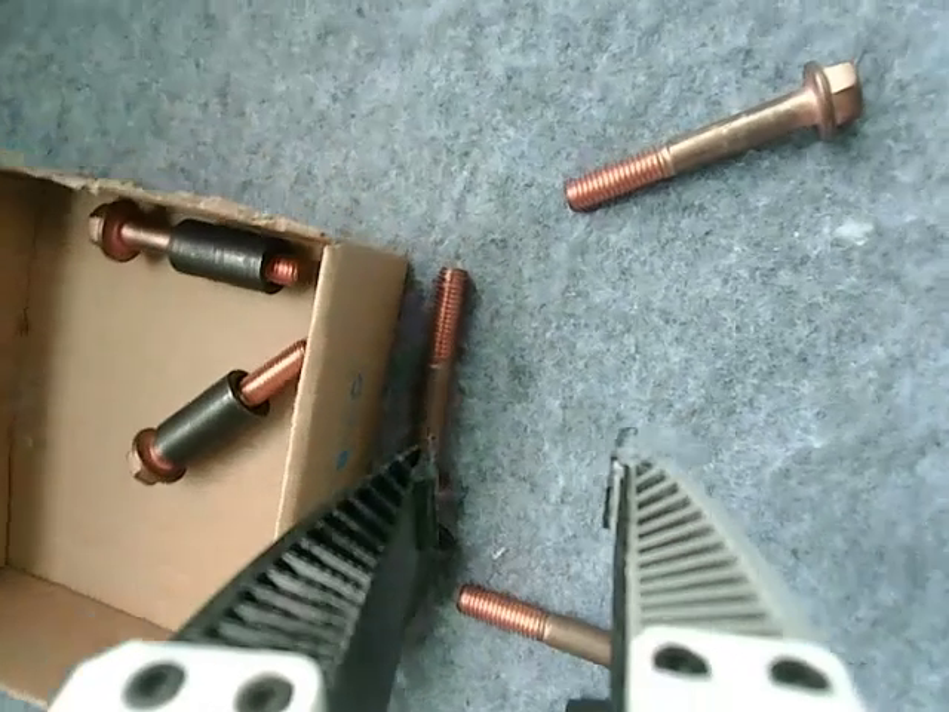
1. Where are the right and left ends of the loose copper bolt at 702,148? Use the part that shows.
862,88 and 566,200
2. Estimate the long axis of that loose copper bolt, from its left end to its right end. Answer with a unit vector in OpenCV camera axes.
x=0.89, y=-0.27, z=-0.38
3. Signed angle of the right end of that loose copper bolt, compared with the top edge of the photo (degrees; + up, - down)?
21
